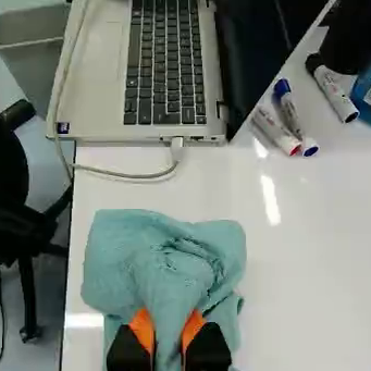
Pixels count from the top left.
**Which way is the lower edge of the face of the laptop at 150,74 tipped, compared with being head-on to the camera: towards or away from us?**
Towards us

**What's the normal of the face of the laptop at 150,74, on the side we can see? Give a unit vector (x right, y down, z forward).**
(0.05, -0.60, -0.80)

